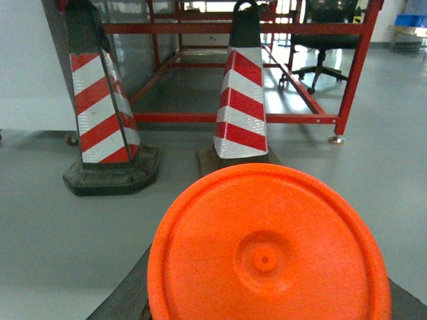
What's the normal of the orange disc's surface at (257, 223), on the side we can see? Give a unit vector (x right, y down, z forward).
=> (-0.07, -0.13, -0.99)
